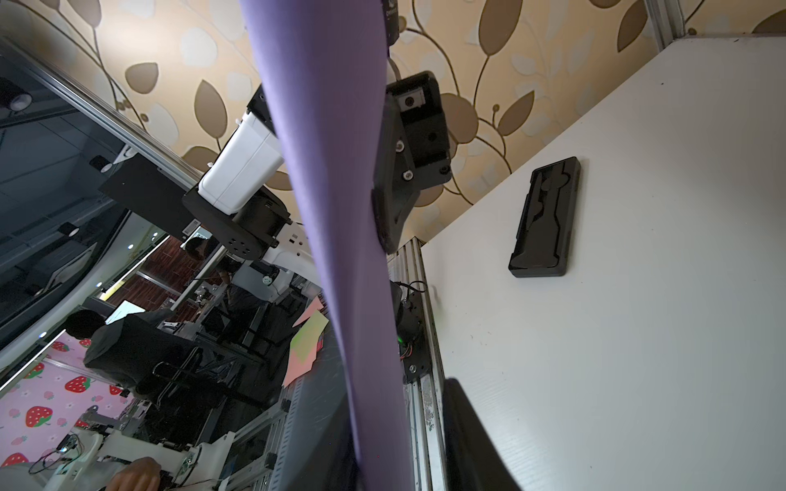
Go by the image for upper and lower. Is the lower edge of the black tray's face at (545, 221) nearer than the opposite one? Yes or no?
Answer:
yes
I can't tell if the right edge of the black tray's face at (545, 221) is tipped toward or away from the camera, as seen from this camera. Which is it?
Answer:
toward
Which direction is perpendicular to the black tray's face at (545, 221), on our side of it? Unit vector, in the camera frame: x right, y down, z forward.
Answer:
x=-0.69, y=-0.58, z=-0.43
